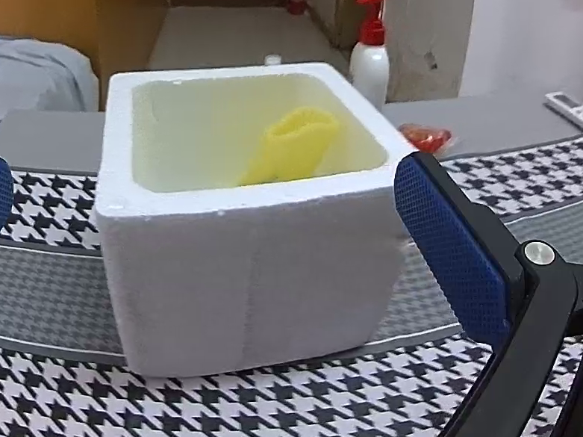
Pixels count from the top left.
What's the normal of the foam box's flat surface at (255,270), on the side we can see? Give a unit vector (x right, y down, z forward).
(0.29, 0.64, -0.71)
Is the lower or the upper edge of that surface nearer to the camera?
Upper
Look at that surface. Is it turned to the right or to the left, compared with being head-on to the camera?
Right
